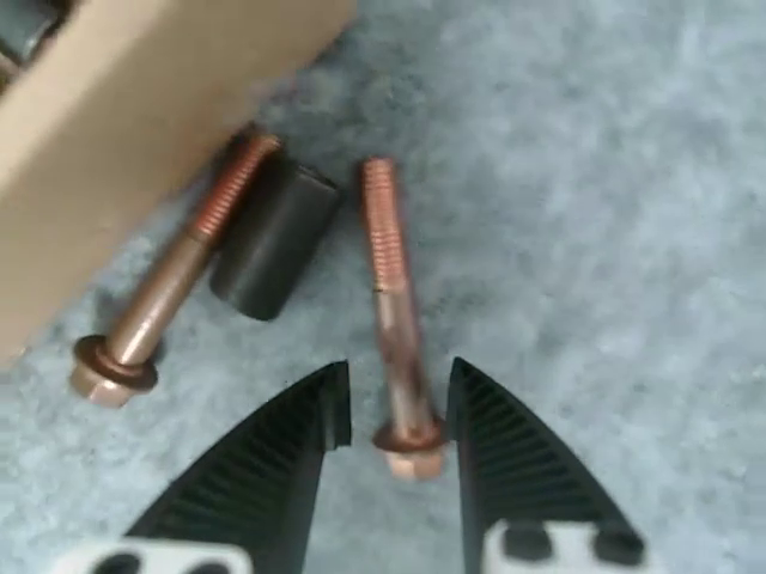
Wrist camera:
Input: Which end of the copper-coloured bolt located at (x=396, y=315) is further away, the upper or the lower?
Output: the lower end
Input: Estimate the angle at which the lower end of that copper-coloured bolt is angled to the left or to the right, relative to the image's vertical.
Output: to the right by 8°
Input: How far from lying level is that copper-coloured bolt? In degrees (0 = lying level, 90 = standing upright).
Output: 3°
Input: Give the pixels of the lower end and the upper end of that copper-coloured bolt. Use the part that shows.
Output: (x=419, y=479) and (x=374, y=158)
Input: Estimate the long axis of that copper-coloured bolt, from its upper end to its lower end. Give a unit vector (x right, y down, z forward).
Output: [0.14, 0.98, 0.13]
